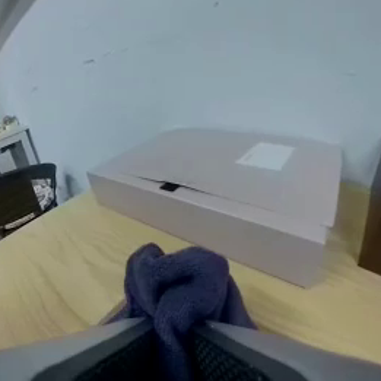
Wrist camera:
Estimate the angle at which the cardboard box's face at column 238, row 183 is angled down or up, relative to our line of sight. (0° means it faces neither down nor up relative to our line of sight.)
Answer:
60 degrees up
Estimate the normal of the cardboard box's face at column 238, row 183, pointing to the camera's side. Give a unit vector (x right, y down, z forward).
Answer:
x=-0.11, y=-0.85, z=-0.51
